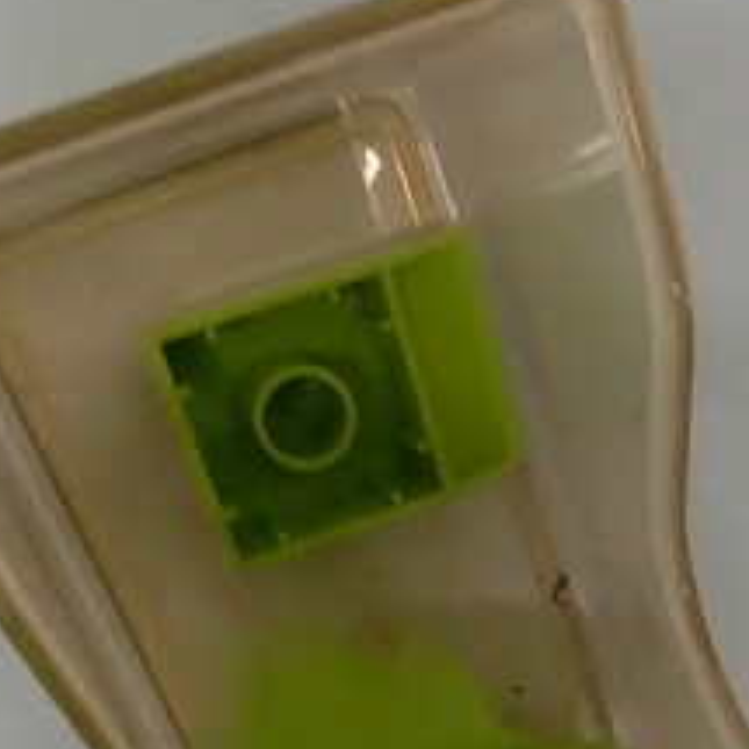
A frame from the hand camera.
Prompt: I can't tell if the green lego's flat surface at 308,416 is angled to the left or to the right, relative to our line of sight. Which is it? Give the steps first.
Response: Normal (right, down, forward): [0.20, 0.10, -0.97]
Result: Right.

